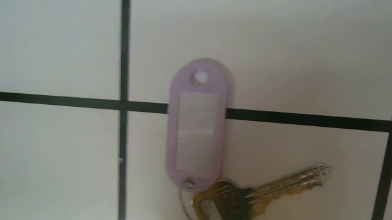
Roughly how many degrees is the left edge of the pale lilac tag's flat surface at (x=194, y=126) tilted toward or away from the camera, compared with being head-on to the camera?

13° away from the camera.

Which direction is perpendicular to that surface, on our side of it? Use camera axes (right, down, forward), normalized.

(-0.23, -0.01, -0.97)

